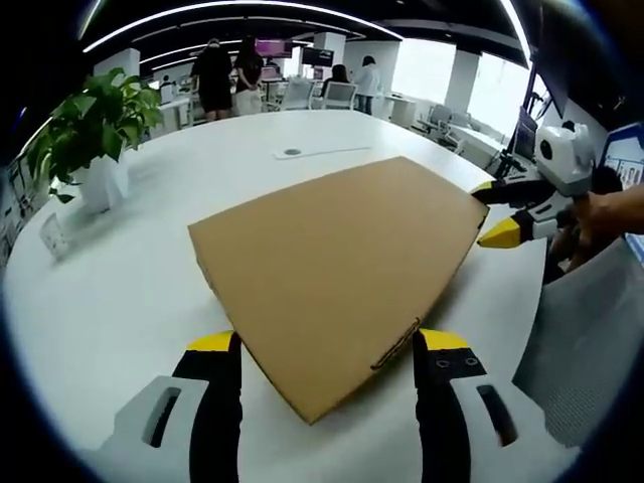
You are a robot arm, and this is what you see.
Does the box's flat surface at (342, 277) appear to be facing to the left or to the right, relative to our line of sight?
right
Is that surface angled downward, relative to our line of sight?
no
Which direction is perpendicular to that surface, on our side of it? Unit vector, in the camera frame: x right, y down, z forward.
[0.08, -0.68, -0.73]
